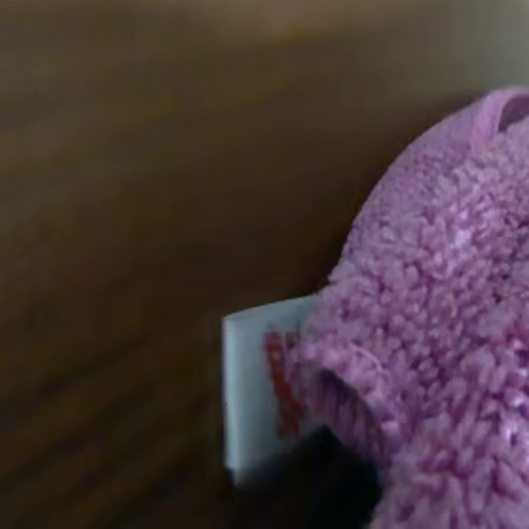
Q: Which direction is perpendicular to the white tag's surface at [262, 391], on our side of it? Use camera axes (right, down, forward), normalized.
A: x=0.71, y=0.13, z=-0.70
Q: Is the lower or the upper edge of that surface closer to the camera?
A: Upper
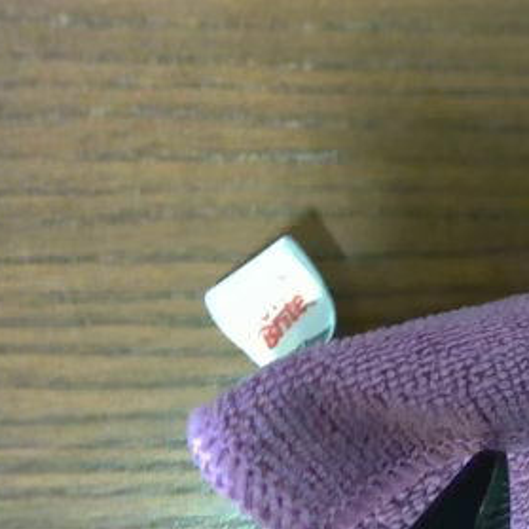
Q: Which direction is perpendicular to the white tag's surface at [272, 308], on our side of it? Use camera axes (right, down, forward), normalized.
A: x=-0.34, y=0.00, z=-0.94
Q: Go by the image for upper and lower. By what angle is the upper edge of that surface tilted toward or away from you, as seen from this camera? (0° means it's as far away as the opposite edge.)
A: Toward by 4 degrees
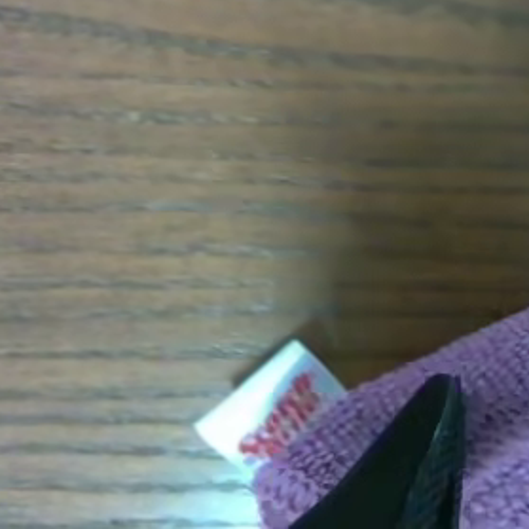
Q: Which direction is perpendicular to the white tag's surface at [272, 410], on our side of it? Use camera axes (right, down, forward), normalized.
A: x=-0.30, y=0.01, z=-0.95
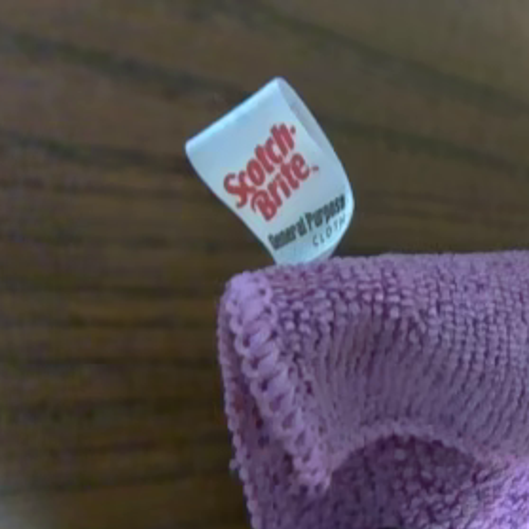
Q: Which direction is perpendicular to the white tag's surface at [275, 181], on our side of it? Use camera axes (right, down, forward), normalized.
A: x=0.08, y=-0.07, z=-0.99
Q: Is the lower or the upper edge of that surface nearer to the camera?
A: Lower
